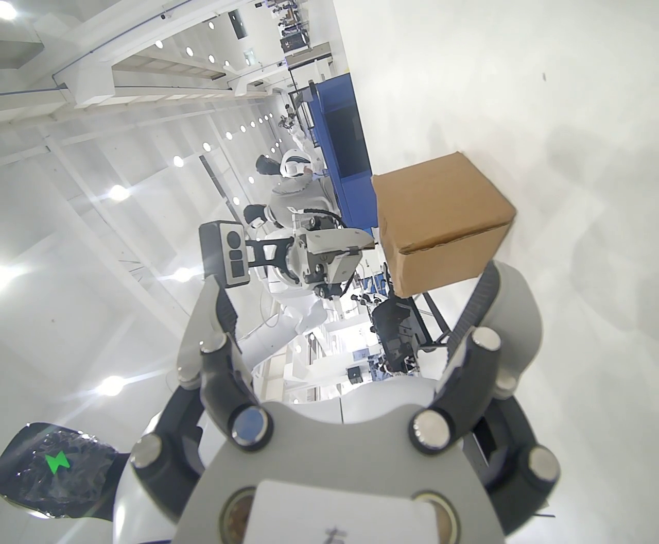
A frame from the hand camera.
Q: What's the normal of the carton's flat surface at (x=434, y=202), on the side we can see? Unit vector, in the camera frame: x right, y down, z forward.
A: [-0.27, -0.52, -0.81]
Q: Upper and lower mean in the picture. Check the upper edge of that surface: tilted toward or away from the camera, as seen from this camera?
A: away from the camera
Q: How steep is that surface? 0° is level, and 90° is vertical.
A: 89 deg
